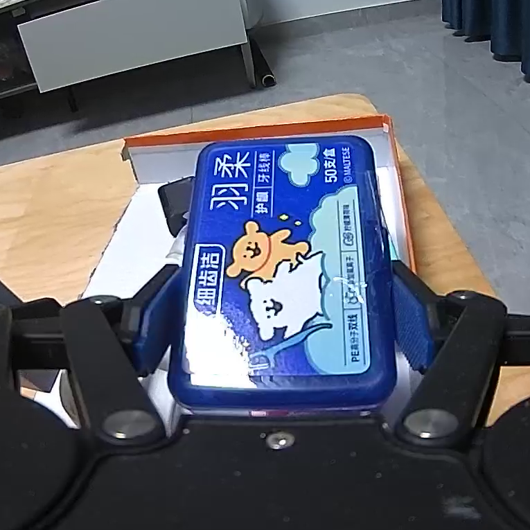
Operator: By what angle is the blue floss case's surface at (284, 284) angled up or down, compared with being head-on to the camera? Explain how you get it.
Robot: Normal (right, down, forward): x=-0.11, y=-0.49, z=-0.87
Result: 27° up
